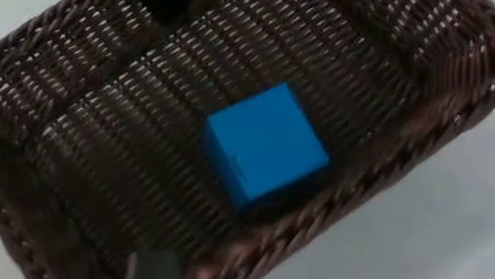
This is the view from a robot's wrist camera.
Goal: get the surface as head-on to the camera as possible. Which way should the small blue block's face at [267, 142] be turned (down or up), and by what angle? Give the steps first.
Normal (right, down, forward): (0.02, -0.41, -0.91)
Result: Turn it 24 deg down.
